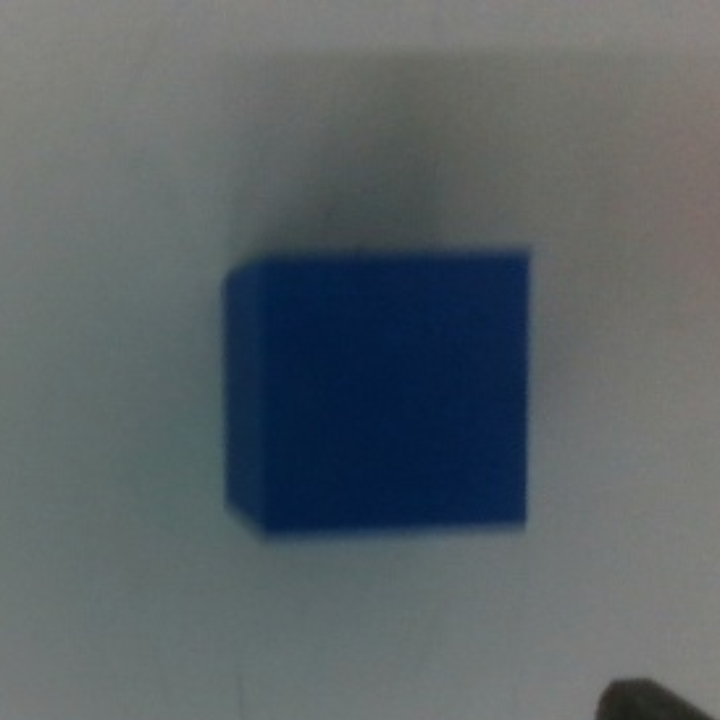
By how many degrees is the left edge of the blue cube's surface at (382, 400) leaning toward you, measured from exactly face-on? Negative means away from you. 13
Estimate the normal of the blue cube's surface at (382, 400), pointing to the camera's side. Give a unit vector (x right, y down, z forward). x=0.21, y=-0.02, z=-0.98
